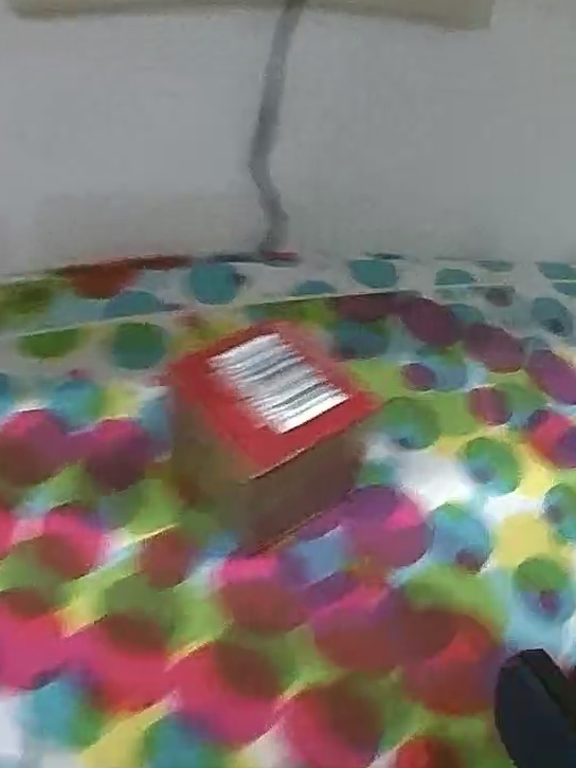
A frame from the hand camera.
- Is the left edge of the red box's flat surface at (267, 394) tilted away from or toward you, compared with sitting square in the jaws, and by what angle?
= Toward by 1°
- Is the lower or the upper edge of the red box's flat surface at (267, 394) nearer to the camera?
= Lower
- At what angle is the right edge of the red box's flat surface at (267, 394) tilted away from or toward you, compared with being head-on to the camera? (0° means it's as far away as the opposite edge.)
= Away by 6°
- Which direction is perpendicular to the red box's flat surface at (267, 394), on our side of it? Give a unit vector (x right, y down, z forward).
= (0.11, -0.65, -0.75)
